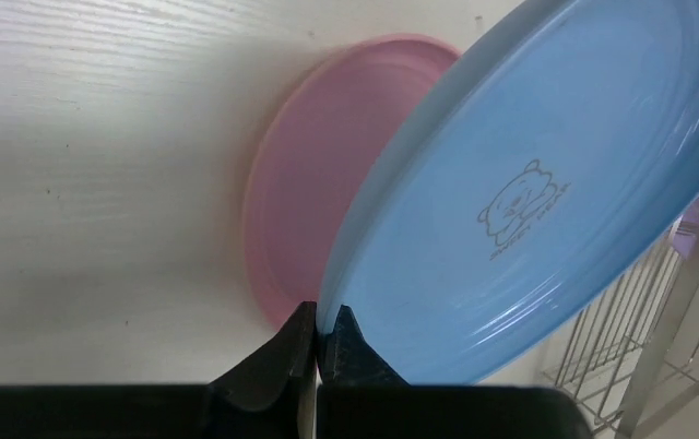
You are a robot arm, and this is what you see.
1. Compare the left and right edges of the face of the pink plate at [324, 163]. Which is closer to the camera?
left
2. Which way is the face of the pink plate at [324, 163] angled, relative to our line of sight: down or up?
down
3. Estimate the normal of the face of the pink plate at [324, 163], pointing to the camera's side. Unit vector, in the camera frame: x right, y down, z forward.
x=0.57, y=0.26, z=-0.78
